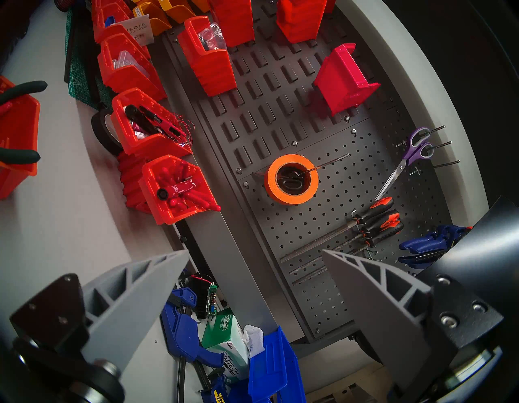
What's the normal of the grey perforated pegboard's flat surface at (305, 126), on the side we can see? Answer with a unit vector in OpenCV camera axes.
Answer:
(0.00, 0.01, -1.00)
